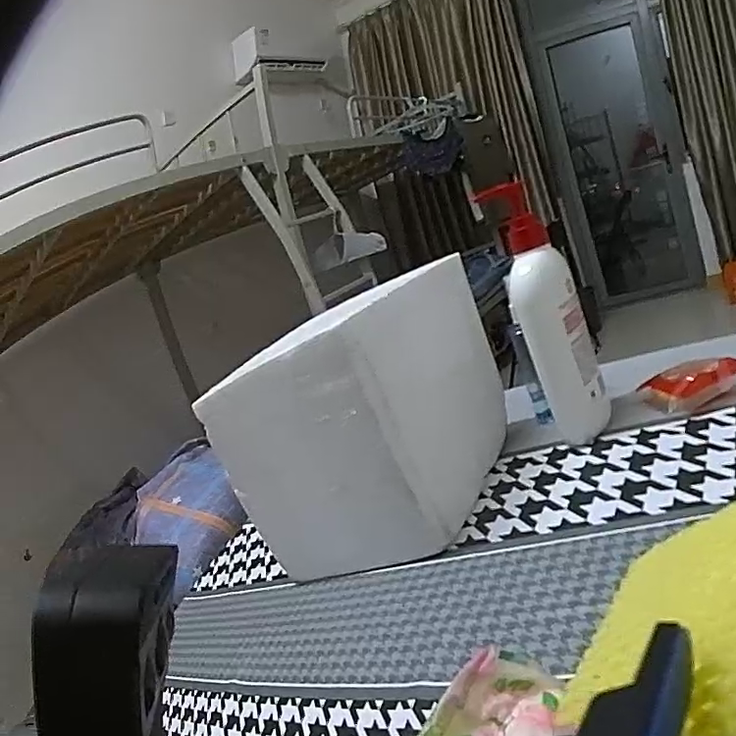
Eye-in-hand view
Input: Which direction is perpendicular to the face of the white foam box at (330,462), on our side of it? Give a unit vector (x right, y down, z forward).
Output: x=-0.48, y=0.38, z=-0.79
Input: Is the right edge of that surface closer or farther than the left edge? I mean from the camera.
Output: Closer.
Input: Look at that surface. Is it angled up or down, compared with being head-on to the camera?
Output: Down.
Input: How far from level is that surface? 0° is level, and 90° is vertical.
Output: 89 deg.
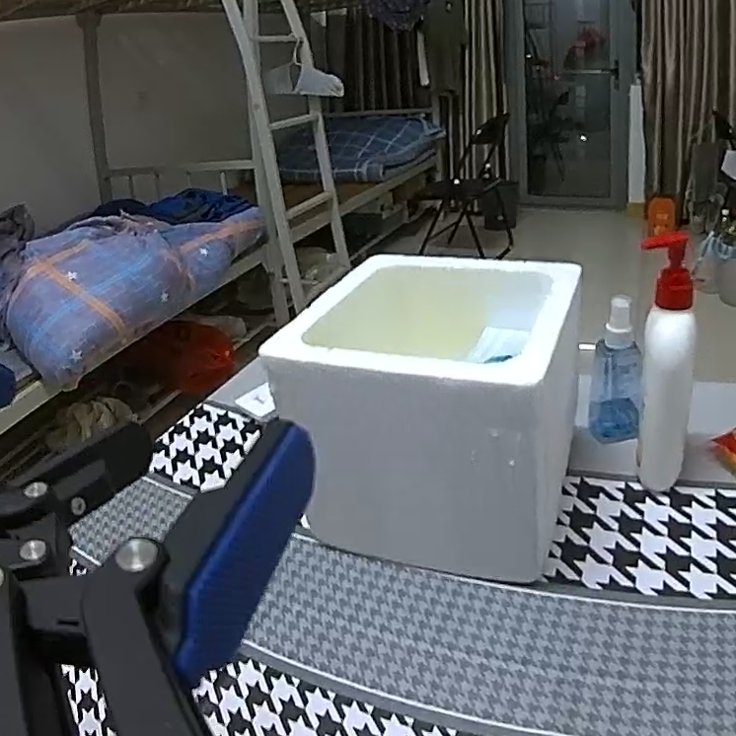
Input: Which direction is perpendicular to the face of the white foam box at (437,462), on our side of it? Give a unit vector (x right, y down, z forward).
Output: x=-0.41, y=0.49, z=-0.77
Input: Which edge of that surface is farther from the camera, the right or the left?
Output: The left edge.
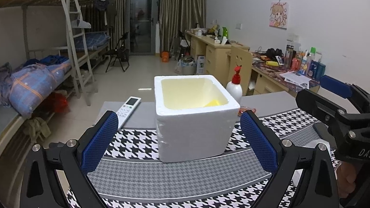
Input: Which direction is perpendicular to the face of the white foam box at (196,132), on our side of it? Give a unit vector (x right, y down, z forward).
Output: x=0.21, y=0.55, z=-0.81
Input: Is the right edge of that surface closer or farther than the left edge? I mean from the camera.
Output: Farther.
